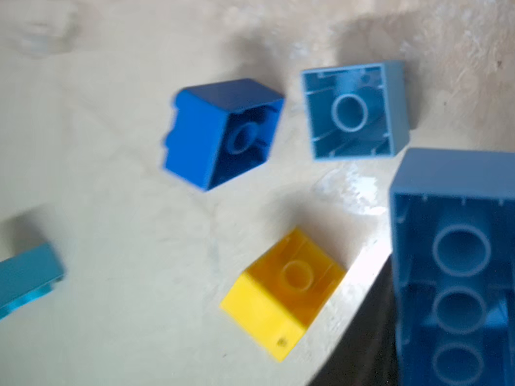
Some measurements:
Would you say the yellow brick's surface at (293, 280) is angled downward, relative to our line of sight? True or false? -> False
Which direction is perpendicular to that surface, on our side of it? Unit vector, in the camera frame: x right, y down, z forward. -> x=0.37, y=-0.64, z=-0.68
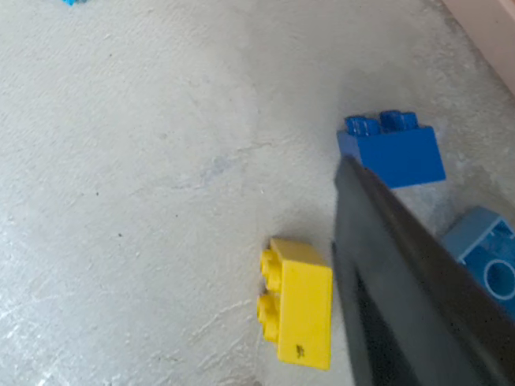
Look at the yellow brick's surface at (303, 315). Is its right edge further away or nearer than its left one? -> Further away
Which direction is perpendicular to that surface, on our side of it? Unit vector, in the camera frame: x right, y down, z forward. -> x=0.14, y=0.13, z=-0.98
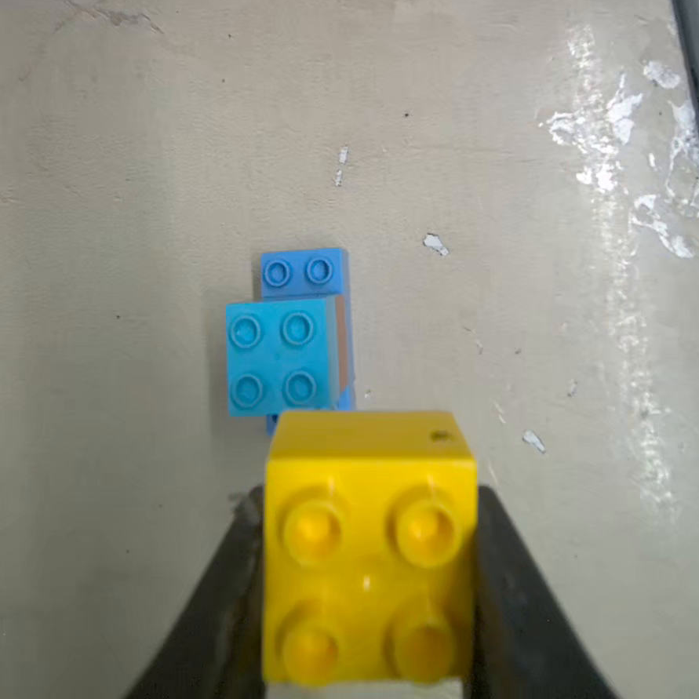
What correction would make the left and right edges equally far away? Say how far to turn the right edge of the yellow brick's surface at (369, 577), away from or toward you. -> Turn it toward me by 5 degrees
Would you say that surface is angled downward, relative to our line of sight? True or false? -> True
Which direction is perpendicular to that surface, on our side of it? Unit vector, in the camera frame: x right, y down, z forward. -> x=0.03, y=0.21, z=-0.98
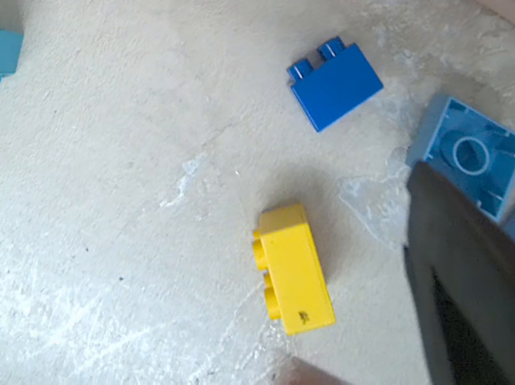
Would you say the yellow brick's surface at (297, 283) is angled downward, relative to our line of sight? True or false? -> True
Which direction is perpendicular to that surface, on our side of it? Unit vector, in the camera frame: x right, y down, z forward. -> x=-0.01, y=0.17, z=-0.99
